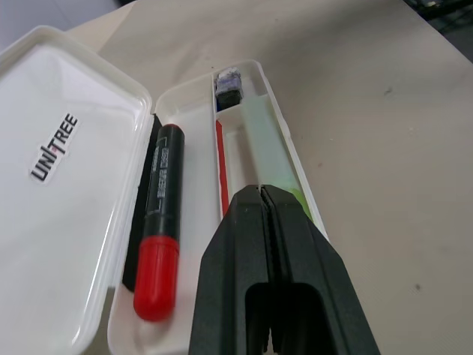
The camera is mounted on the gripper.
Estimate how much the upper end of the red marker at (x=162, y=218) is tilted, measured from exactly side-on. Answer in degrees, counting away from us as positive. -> 38
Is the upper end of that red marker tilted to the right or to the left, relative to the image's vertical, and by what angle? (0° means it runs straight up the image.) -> 6° right
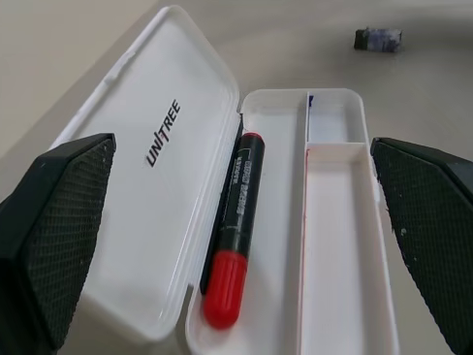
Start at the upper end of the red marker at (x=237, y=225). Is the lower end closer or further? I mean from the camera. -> closer
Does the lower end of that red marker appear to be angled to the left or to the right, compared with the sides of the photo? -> left
